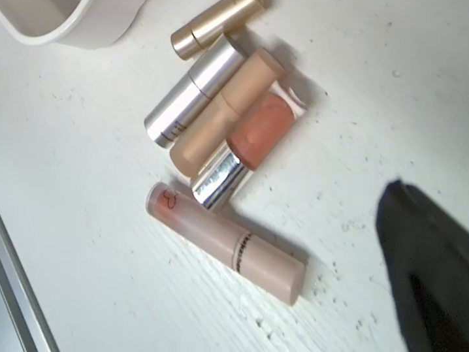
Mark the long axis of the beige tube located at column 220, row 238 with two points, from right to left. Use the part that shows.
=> column 301, row 288 and column 149, row 194
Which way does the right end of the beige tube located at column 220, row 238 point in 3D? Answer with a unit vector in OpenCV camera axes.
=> x=0.85, y=0.35, z=-0.39
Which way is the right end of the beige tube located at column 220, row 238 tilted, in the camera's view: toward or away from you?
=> toward me
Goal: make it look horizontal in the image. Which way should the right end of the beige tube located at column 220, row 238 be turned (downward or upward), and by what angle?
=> turn it 32 degrees upward
